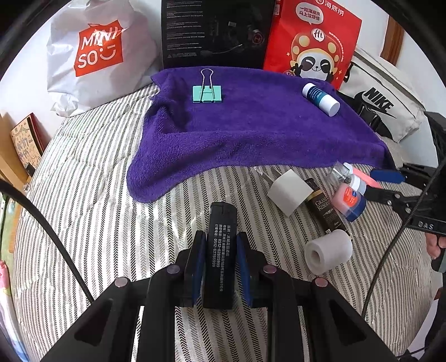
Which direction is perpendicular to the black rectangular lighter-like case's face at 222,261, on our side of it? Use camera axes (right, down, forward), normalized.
(0.17, -0.54, -0.82)
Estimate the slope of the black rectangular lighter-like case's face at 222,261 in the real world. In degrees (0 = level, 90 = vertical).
6°
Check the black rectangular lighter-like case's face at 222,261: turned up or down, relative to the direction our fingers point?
up
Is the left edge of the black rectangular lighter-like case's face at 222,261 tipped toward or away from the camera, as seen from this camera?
toward
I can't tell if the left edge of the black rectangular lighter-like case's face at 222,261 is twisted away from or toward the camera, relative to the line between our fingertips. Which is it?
toward
